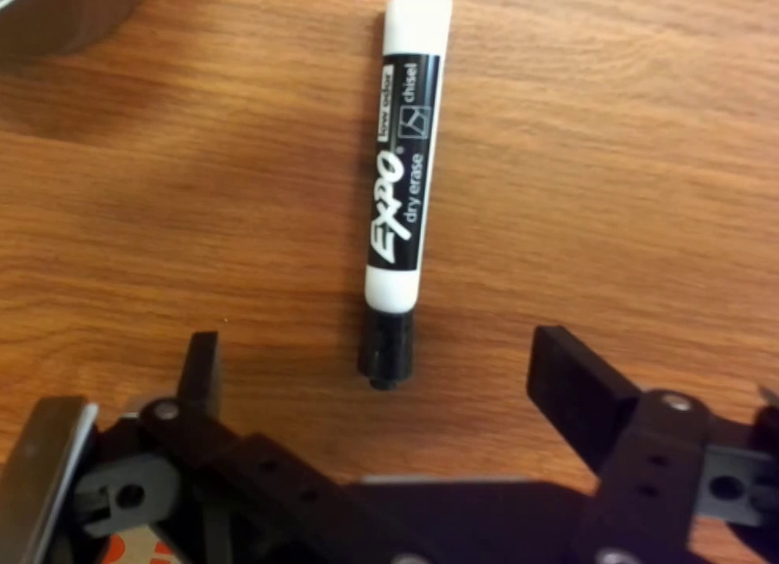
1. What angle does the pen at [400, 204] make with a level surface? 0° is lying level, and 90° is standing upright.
1 degree
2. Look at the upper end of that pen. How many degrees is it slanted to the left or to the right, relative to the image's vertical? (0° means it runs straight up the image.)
Right by 6 degrees
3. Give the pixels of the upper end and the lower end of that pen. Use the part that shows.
[421, 0] and [381, 389]
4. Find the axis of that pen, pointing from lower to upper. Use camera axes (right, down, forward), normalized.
[0.09, -0.96, -0.25]
